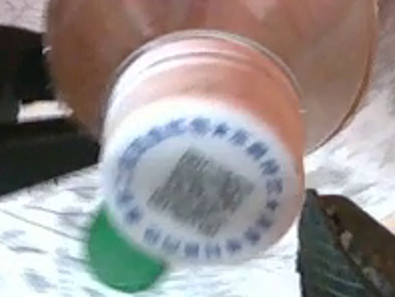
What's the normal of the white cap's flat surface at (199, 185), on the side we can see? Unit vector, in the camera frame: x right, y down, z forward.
[-0.06, 0.48, -0.87]
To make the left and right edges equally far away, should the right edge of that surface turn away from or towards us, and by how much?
turn it 4 deg away from us
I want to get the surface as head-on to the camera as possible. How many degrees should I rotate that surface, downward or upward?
turn it 32 deg up
